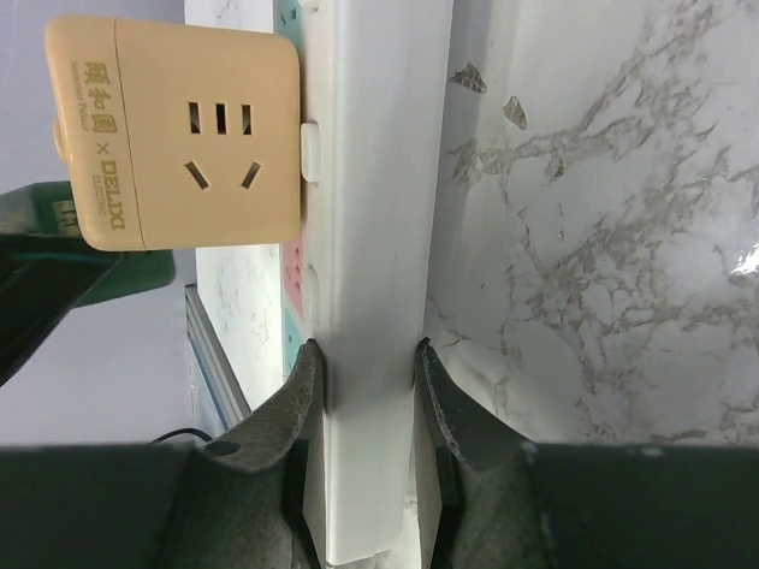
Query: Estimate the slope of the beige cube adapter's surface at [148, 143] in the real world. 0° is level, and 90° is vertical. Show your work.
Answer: Normal (right, down, forward): x=0.31, y=0.34, z=-0.89
Up: x=-0.84, y=0.16, z=-0.51
Result: 76 degrees
